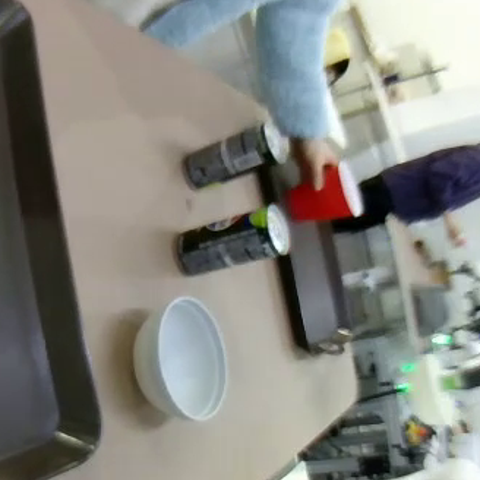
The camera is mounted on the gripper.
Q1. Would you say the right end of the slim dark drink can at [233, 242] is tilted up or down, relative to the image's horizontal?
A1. Up

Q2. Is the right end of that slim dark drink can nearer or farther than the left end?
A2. Nearer

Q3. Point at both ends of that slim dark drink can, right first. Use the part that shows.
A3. [289, 228] and [178, 258]

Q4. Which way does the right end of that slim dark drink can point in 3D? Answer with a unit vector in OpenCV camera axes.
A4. x=0.89, y=-0.24, z=-0.39

